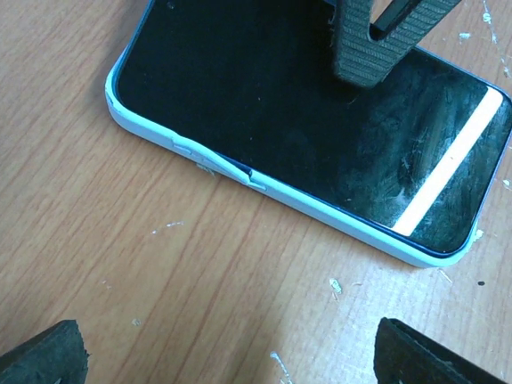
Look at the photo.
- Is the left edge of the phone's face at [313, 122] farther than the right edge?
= No.
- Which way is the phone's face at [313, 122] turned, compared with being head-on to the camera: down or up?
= Up.
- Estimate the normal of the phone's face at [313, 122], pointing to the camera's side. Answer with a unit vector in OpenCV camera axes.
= x=0.23, y=-0.28, z=-0.93
